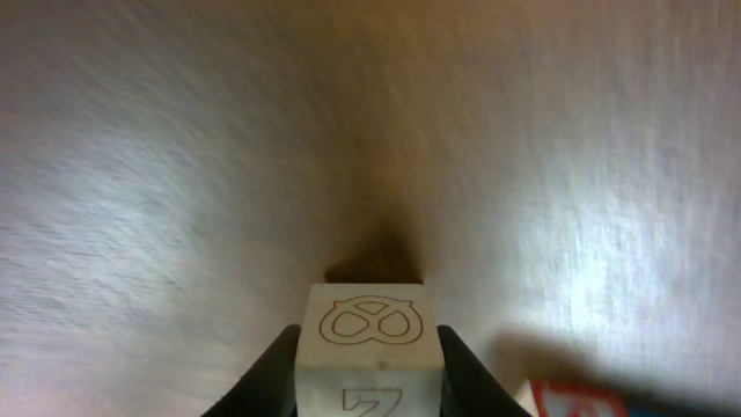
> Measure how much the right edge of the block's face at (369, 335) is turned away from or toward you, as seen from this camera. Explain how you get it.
Normal (right, down, forward): (0.01, -0.93, -0.36)
Result: Away from me by 1°
